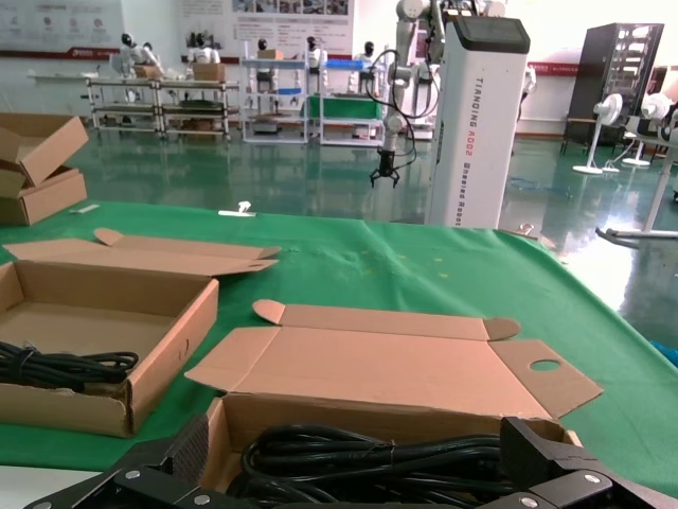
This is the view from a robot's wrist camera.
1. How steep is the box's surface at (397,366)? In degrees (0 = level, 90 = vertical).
14°
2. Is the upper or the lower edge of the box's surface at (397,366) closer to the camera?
the lower edge
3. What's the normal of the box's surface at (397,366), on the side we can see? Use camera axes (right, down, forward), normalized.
x=0.05, y=-0.99, z=-0.15
